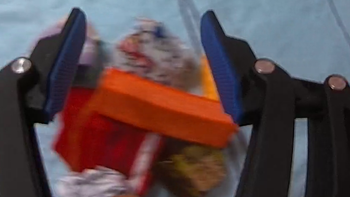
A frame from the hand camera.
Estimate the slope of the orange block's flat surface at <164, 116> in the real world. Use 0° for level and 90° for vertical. 46 deg
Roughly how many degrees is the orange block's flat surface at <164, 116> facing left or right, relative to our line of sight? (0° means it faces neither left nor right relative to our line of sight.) 4 deg left
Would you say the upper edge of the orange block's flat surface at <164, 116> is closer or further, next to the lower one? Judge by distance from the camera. closer
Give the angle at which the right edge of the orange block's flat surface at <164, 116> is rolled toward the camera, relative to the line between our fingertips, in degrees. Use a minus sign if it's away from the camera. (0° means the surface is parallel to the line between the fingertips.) 9
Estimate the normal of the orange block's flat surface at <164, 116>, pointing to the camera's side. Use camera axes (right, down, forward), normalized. (-0.02, 0.58, -0.81)
